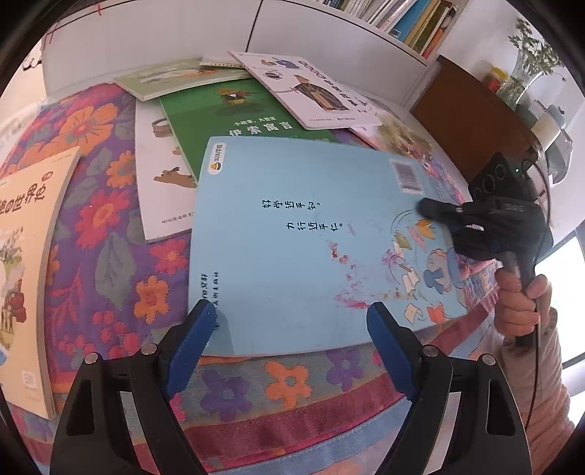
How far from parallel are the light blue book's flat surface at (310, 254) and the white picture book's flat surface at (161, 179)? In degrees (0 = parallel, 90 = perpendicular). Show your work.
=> Normal (right, down, forward): (0.24, -0.42, -0.88)
Other normal: (0.30, -0.47, -0.83)
Result: 6 degrees
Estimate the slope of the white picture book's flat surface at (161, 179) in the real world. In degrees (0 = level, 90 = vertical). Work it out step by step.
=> Normal (right, down, forward): (0.30, -0.47, -0.83)
Up: (0.30, -0.49, -0.82)
Result: 1 degree
